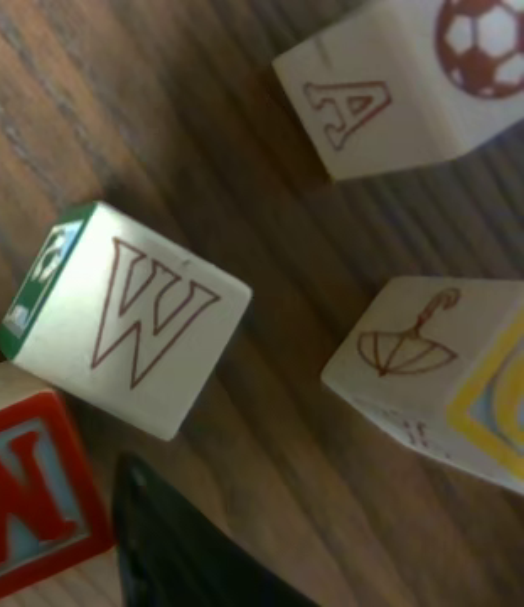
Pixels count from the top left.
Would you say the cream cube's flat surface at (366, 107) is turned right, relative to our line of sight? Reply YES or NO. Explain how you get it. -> Normal (right, down, forward): x=-0.72, y=0.56, z=-0.41
Result: NO
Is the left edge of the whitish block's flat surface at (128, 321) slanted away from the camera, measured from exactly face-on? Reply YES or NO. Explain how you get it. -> Normal (right, down, forward): x=0.55, y=0.11, z=-0.83
Result: NO
